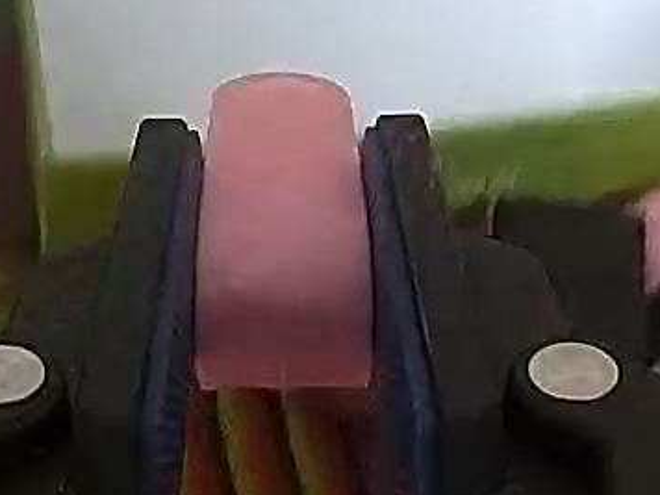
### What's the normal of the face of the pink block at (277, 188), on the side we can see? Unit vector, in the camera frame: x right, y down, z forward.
x=0.04, y=-0.58, z=-0.82

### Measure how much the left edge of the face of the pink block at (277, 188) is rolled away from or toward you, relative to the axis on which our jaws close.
0 degrees

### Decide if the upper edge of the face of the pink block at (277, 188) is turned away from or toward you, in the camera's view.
Away from me

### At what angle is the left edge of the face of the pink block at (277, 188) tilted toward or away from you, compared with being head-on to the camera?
Toward me by 1 degree

